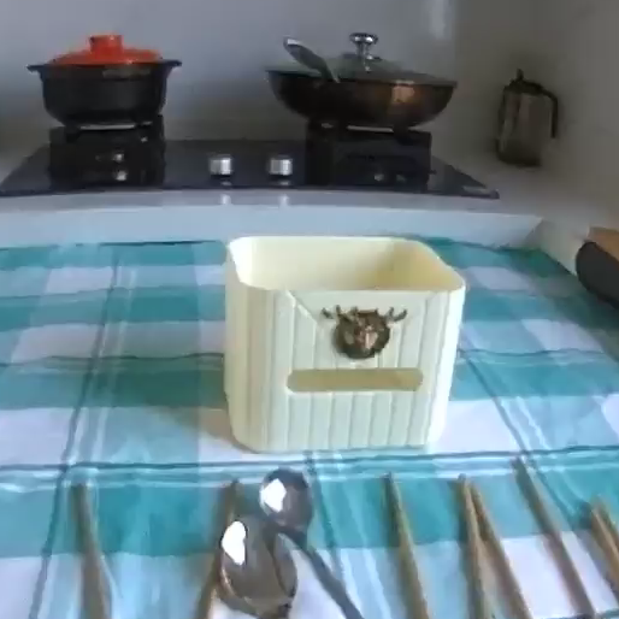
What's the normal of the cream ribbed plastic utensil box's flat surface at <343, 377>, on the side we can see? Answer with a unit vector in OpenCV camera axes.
[0.17, 0.38, -0.91]
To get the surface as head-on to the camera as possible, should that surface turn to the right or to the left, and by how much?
Turn it 14° left
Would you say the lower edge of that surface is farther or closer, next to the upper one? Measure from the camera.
Farther
